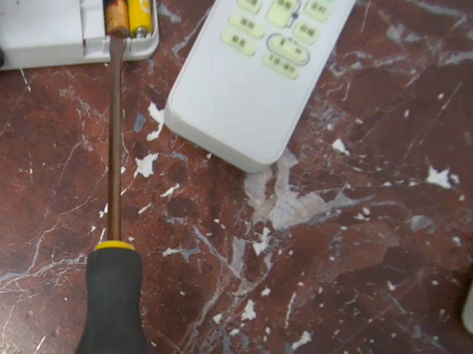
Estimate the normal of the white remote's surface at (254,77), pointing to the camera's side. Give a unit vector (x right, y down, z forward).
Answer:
[0.39, -0.28, -0.88]
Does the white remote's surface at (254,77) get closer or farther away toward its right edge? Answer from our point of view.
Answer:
Farther away.
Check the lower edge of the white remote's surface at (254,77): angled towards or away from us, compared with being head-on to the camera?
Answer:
Towards us.
